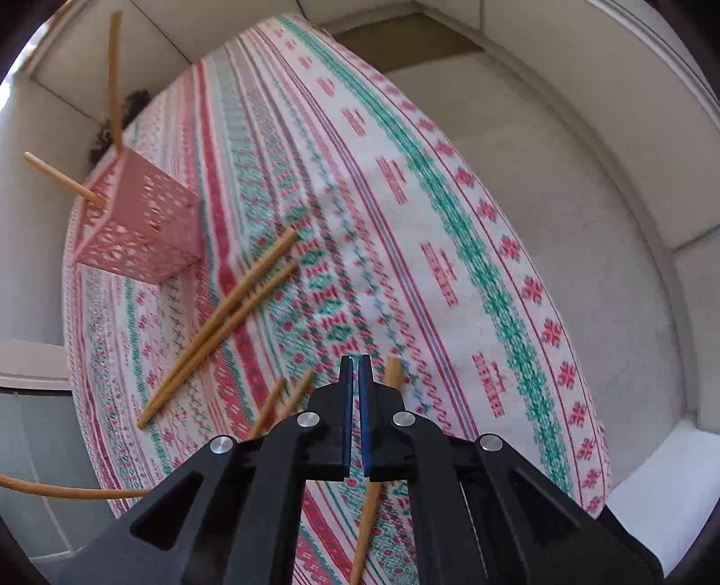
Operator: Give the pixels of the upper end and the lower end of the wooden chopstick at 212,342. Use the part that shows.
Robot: 296,261 and 137,426
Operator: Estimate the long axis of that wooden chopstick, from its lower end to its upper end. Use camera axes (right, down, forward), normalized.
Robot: (0.76, -0.65, -0.04)
